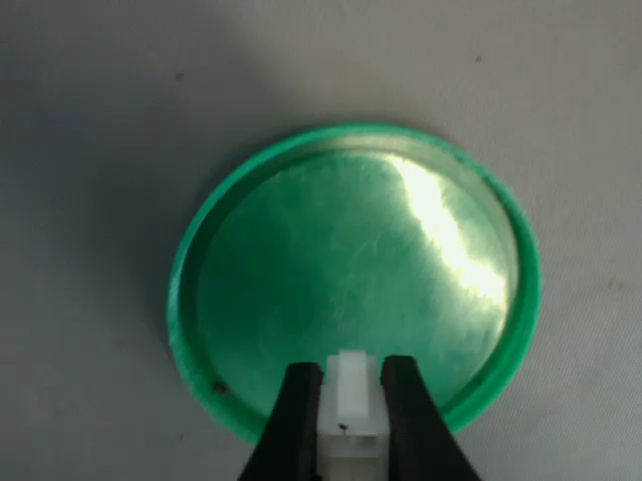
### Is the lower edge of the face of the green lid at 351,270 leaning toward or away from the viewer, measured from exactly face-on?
Away.

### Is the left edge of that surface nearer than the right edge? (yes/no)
Yes.

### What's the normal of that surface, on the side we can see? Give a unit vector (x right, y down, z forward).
x=0.10, y=0.36, z=-0.93

